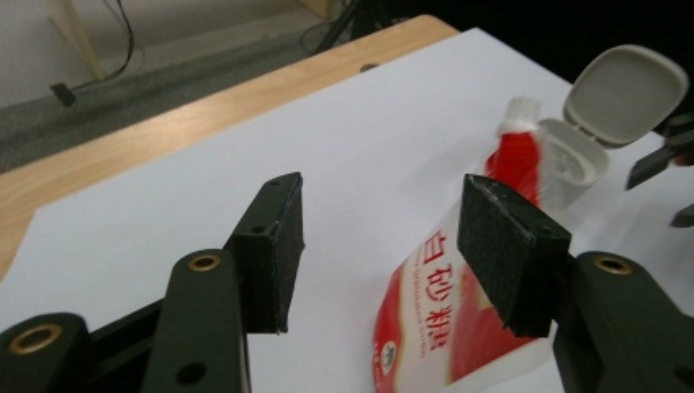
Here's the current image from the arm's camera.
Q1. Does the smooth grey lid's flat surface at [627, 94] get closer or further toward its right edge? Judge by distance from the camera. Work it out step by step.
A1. Normal (right, down, forward): x=-0.80, y=0.38, z=-0.47
Result: Closer

